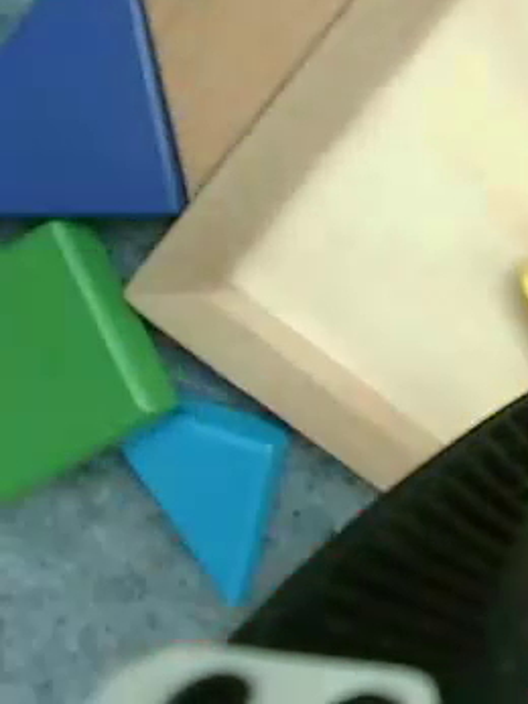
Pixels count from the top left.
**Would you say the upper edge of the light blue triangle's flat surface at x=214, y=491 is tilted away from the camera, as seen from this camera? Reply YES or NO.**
NO

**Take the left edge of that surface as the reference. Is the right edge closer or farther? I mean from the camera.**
closer

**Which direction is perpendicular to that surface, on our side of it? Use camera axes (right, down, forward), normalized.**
(-0.38, 0.37, -0.85)

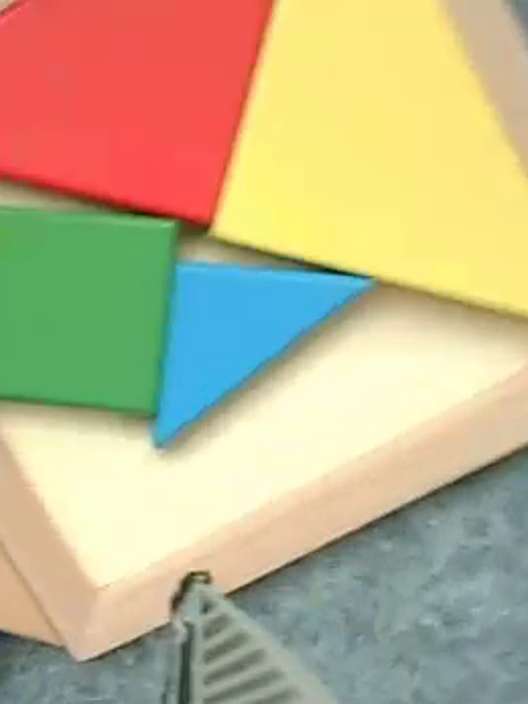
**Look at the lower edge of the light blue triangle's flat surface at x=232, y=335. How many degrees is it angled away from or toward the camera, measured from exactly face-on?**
away by 5°

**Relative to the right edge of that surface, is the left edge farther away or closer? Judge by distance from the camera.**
closer

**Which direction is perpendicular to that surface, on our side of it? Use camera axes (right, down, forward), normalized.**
(0.18, 0.10, -0.98)

